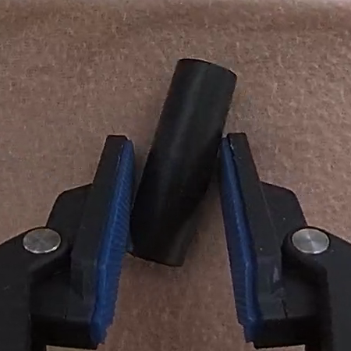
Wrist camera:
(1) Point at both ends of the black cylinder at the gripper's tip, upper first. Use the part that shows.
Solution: (208,62) and (151,260)
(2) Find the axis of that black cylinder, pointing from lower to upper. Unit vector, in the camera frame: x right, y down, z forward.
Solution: x=0.27, y=-0.96, z=-0.02
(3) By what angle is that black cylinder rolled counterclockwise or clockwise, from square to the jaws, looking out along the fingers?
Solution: CW by 18°
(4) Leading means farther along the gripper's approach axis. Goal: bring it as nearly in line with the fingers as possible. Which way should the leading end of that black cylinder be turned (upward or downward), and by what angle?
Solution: turn it down by 58°
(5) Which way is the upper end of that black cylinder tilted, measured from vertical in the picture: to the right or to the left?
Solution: right
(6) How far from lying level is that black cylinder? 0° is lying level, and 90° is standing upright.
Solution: 3°
